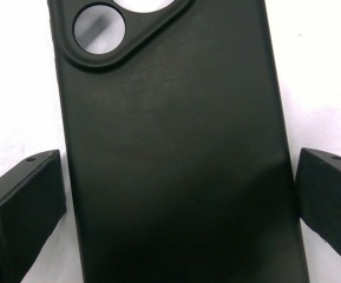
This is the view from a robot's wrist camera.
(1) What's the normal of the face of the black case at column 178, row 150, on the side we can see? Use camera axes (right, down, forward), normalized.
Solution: (0.05, -0.03, -1.00)
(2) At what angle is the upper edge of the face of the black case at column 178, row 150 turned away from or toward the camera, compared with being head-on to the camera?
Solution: 0°.
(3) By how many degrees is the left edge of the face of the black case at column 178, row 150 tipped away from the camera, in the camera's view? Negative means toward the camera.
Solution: -5
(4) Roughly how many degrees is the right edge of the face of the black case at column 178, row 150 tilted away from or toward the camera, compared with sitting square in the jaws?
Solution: 0°.
